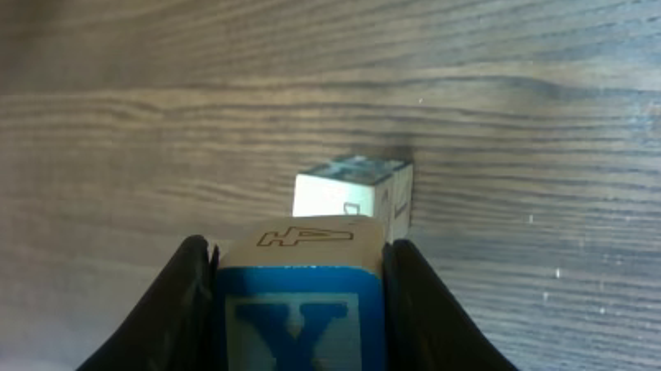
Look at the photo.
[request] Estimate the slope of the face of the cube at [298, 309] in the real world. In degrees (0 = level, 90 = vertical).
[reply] 18°.
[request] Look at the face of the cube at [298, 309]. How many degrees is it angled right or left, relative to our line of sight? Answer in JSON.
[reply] {"direction": "left", "degrees": 8}
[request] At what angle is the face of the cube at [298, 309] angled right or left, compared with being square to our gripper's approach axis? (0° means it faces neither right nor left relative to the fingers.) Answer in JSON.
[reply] {"direction": "left", "degrees": 6}
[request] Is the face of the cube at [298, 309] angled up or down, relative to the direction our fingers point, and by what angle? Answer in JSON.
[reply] {"direction": "up", "degrees": 26}
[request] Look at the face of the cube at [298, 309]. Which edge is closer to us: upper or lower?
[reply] Upper.
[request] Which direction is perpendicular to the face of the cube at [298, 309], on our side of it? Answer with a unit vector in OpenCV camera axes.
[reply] (-0.07, 0.18, -0.98)
